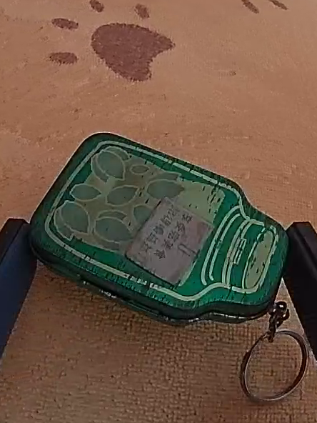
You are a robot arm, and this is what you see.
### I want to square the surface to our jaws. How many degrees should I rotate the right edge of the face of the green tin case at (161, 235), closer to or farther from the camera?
Turn it closer to the camera by 2 degrees.

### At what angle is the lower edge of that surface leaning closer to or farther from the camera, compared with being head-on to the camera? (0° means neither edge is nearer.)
Closer by 25 degrees.

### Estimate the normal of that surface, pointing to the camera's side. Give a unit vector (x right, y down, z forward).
(0.06, -0.47, -0.88)

